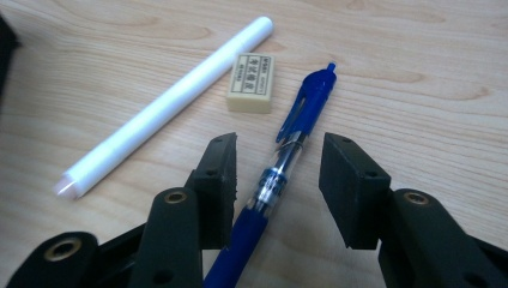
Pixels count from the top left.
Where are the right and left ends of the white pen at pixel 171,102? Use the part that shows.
270,19 and 59,196
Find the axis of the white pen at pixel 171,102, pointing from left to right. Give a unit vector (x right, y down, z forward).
[0.64, -0.68, 0.34]
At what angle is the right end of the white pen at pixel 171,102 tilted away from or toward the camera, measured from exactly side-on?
away by 17 degrees
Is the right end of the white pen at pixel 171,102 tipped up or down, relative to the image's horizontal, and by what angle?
up by 40 degrees
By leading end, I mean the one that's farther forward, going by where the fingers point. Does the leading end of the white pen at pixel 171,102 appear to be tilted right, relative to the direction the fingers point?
yes
